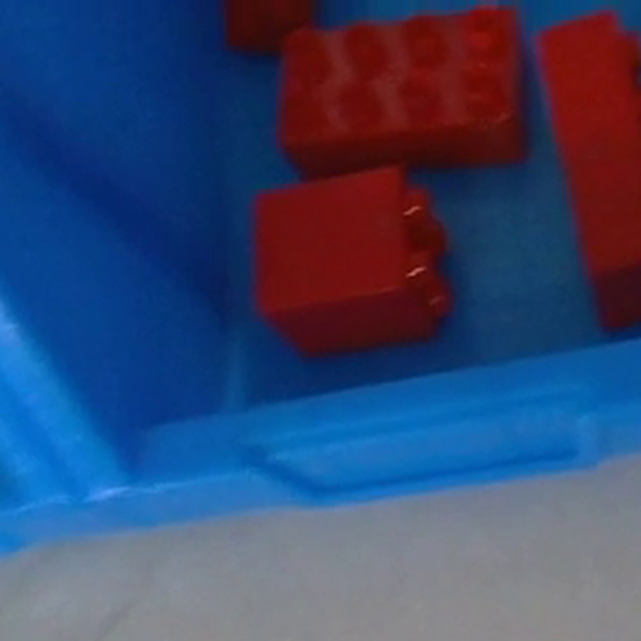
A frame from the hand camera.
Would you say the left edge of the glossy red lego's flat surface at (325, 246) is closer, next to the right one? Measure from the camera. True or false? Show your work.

Normal (right, down, forward): x=-0.32, y=-0.37, z=-0.87
Result: False

